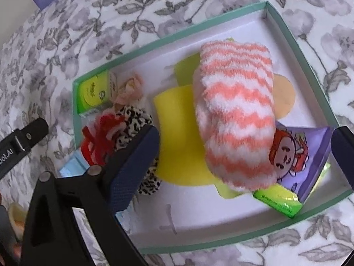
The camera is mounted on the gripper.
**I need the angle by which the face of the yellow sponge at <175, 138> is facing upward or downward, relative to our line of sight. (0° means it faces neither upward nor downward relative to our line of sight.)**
upward by 3 degrees

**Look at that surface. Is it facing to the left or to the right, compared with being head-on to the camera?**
to the left

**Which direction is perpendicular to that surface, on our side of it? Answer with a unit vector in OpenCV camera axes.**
x=-0.42, y=-0.07, z=-0.91

